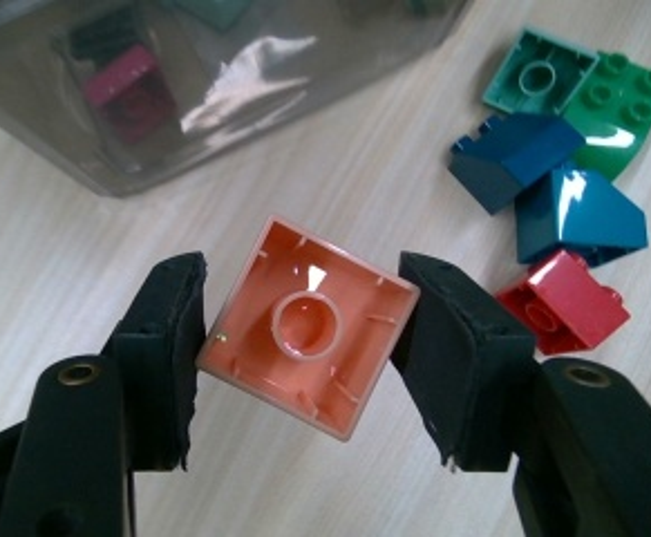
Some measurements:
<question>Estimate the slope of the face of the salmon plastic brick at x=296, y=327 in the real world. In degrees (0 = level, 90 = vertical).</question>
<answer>12 degrees</answer>
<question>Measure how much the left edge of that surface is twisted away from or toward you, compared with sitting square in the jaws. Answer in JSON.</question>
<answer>{"direction": "toward", "degrees": 3}</answer>
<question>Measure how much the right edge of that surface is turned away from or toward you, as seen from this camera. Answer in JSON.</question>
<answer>{"direction": "away", "degrees": 7}</answer>
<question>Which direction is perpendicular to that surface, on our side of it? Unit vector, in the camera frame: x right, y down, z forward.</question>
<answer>x=0.18, y=-0.07, z=-0.98</answer>
